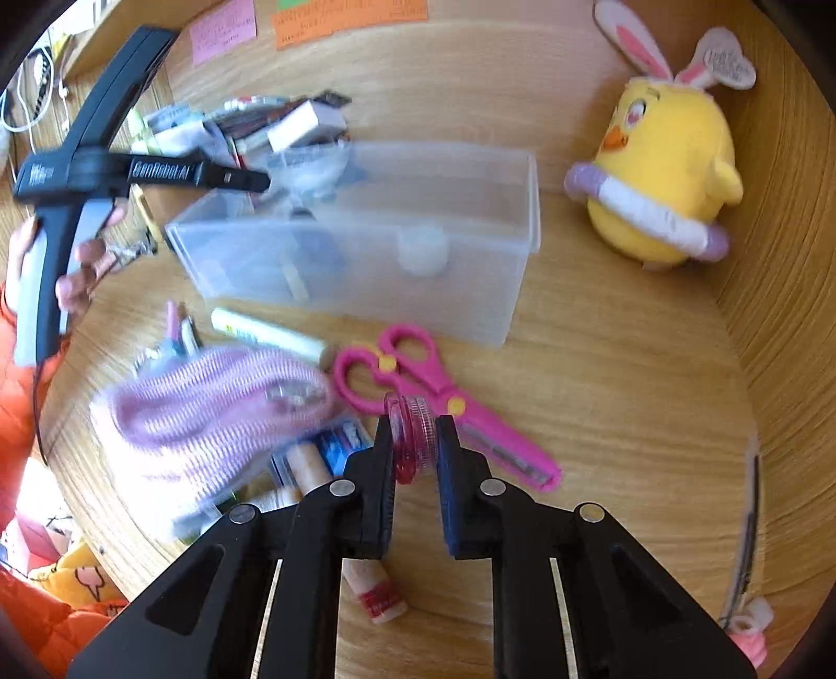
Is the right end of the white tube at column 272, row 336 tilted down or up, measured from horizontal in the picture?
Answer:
Down.
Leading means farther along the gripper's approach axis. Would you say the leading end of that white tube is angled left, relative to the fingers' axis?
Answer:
Yes.
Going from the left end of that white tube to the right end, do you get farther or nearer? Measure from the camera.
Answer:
Nearer.
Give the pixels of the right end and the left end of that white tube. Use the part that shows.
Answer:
column 334, row 356 and column 210, row 316
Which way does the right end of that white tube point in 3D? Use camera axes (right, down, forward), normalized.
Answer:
(0.93, 0.23, -0.30)
